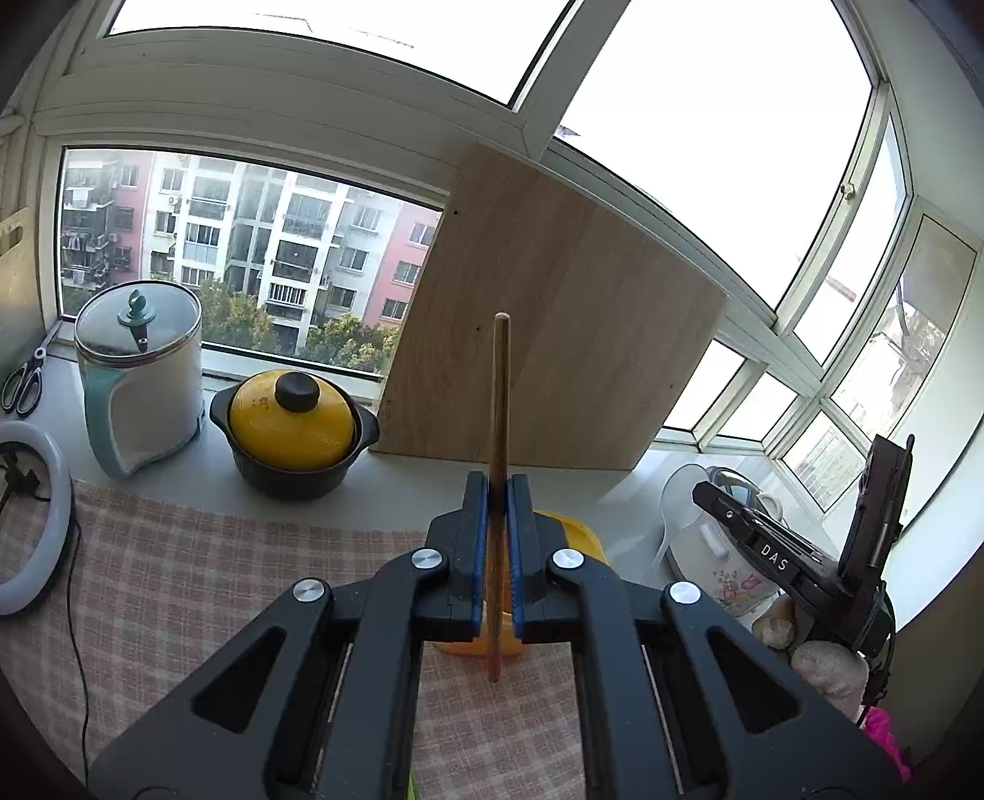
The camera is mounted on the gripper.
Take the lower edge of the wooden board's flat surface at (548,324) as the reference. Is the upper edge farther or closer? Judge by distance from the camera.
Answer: closer
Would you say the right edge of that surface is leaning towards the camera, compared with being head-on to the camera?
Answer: no
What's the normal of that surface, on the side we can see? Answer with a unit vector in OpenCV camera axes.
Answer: (0.34, 0.54, -0.77)
